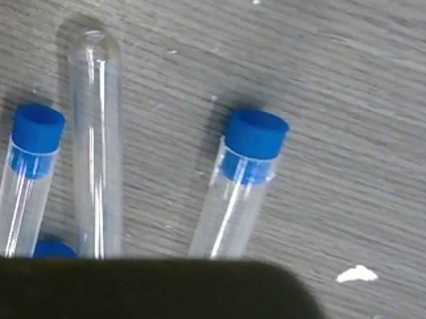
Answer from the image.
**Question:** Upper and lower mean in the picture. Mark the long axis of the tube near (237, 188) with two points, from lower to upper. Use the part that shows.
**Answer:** (213, 265) and (261, 110)

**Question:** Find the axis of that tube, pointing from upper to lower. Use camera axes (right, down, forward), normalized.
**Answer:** (-0.21, 0.82, 0.53)

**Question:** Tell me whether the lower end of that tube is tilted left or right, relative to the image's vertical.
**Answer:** Left.

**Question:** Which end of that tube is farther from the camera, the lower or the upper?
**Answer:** Lower.

